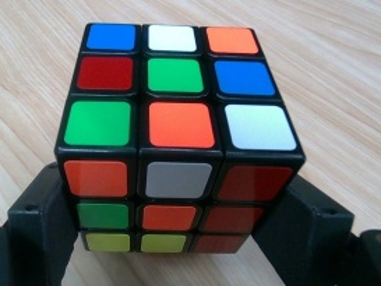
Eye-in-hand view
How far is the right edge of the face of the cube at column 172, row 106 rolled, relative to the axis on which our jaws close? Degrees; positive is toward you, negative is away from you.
0
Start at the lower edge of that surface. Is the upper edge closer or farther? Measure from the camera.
farther
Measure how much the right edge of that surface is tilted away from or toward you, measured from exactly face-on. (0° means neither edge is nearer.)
9° away
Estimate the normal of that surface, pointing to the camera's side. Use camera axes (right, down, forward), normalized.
(0.17, -0.58, -0.80)
